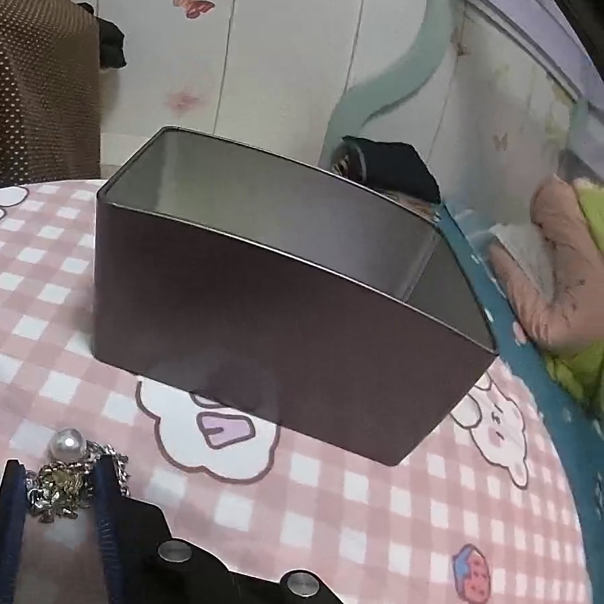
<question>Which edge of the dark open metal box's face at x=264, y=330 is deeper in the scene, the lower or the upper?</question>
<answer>The lower edge</answer>
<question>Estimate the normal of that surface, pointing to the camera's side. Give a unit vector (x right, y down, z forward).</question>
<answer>x=-0.03, y=0.59, z=-0.81</answer>
